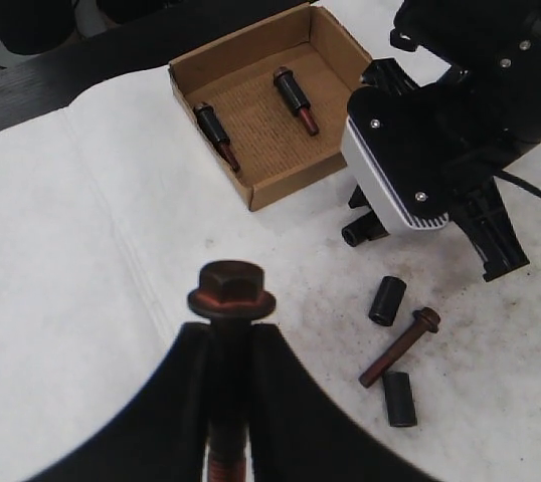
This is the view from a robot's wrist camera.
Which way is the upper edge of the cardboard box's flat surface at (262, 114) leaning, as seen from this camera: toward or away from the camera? Away from the camera
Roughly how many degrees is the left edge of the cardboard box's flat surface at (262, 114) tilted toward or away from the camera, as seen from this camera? Toward the camera by 4 degrees
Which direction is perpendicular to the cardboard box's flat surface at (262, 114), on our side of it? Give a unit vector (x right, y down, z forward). x=0.07, y=-0.40, z=-0.91
